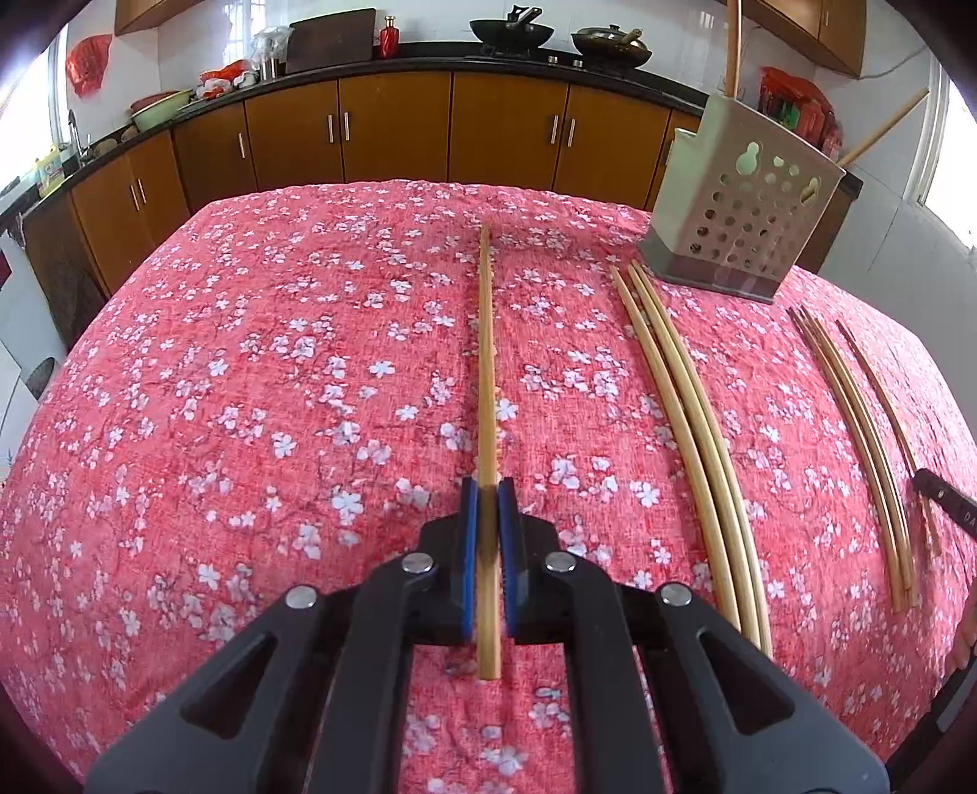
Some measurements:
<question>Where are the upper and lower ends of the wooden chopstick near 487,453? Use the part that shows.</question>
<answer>485,224 and 489,679</answer>
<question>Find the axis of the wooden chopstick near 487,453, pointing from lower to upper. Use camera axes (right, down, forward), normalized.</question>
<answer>(-0.01, -0.77, 0.64)</answer>
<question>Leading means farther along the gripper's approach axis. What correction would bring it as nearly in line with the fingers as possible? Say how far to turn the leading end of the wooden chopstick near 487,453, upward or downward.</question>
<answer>Turn it downward by 35°.</answer>
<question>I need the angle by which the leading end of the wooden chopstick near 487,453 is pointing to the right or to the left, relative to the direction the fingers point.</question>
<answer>0°.</answer>
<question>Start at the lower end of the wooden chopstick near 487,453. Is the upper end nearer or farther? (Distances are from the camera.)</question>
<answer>Farther.</answer>
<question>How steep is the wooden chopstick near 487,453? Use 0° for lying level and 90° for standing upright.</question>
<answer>1°.</answer>
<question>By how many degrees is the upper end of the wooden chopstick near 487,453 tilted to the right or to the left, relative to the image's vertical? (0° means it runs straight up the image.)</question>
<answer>To the left by 1°.</answer>
